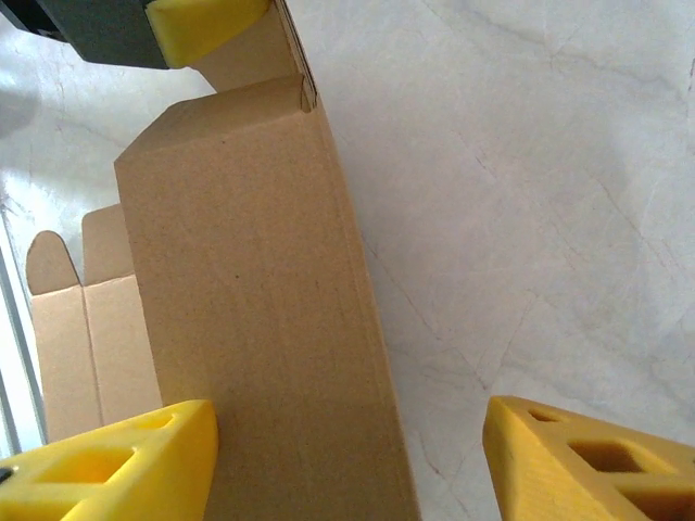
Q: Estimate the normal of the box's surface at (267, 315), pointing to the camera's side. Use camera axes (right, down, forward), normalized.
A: [-0.09, 0.00, -1.00]
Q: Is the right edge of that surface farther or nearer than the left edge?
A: nearer
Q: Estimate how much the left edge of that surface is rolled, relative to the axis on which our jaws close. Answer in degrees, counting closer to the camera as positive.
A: -5
